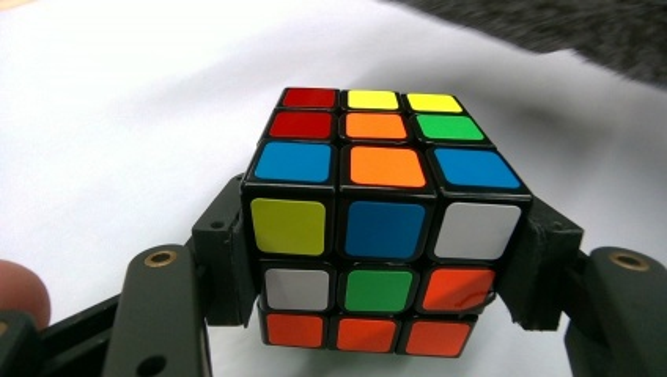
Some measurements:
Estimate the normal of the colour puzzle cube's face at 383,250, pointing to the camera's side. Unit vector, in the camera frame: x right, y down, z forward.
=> [-0.01, 0.52, -0.85]
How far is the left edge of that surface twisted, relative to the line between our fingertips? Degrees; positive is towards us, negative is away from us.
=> -1
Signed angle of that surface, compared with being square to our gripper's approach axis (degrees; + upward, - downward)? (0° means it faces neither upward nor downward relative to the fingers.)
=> -14
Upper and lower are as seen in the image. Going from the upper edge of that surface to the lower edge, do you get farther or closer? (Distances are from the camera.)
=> Farther
